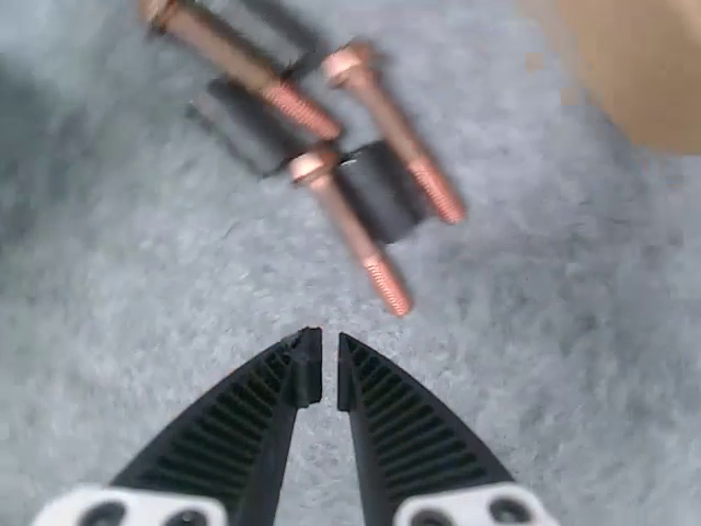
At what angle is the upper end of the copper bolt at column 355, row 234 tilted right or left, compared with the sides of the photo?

34 degrees left

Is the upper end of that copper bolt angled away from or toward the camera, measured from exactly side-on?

toward the camera

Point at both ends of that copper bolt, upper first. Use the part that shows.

column 301, row 154 and column 408, row 313

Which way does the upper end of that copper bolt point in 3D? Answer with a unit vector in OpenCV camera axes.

(-0.53, -0.76, -0.37)

